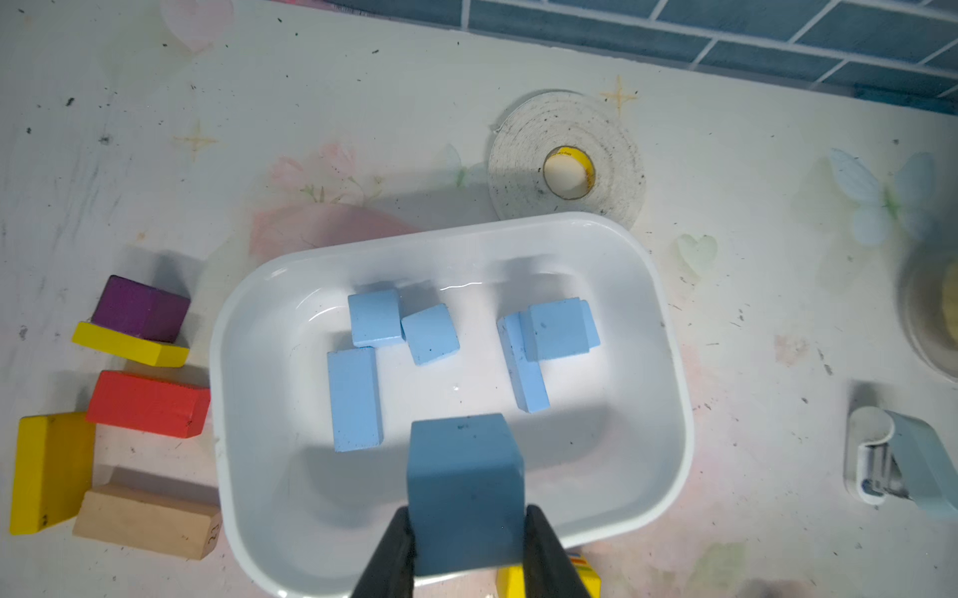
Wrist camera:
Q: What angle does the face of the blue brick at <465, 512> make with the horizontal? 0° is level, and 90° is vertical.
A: 10 deg.
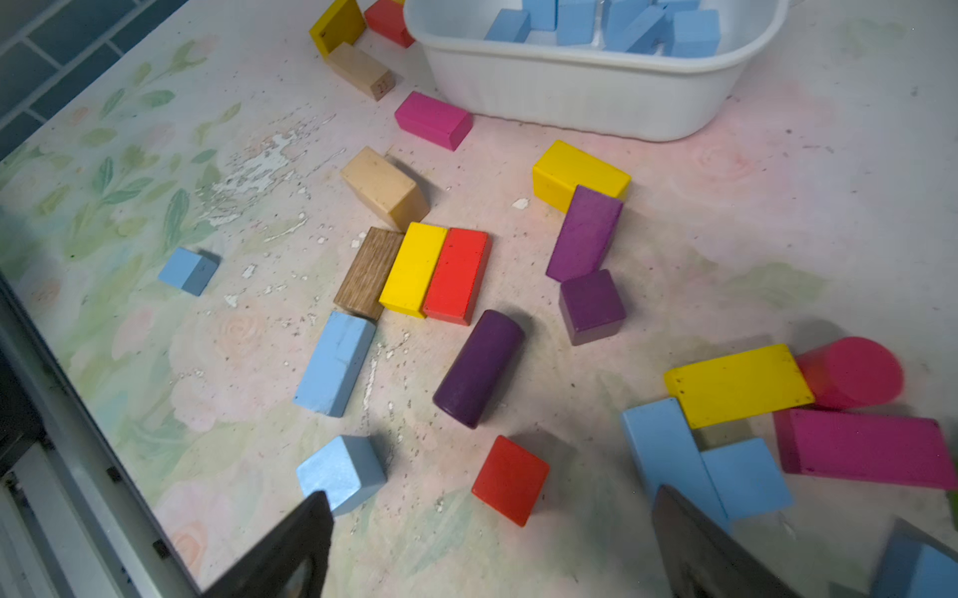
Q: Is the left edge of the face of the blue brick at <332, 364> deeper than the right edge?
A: Yes.
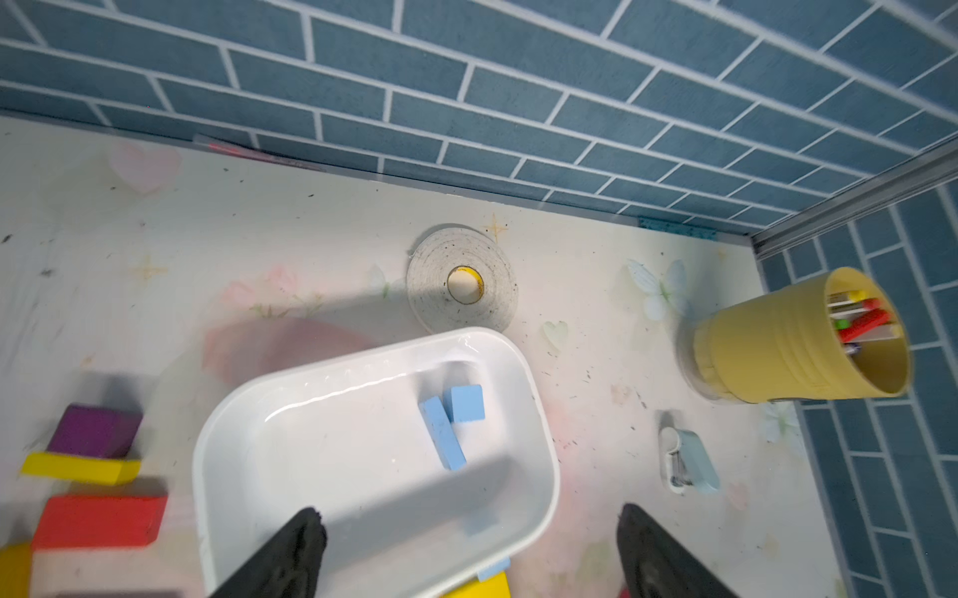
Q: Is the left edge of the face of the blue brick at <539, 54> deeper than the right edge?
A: No.
